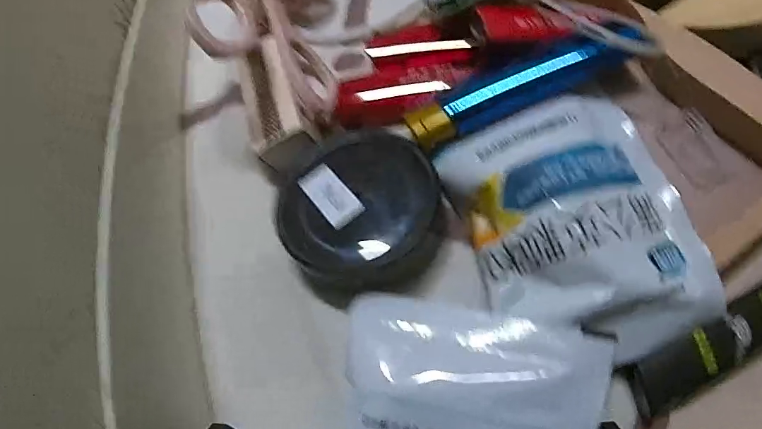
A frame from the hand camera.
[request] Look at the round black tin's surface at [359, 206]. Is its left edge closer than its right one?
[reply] no
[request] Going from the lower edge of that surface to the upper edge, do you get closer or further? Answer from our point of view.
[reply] further
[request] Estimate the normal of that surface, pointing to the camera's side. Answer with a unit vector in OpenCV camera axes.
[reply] [-0.17, -0.41, -0.89]
